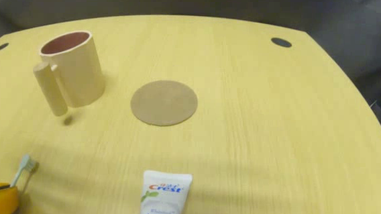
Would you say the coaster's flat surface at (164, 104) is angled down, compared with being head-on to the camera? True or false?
false
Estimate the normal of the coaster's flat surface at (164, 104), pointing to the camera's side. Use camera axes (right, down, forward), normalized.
x=0.05, y=-0.71, z=-0.70
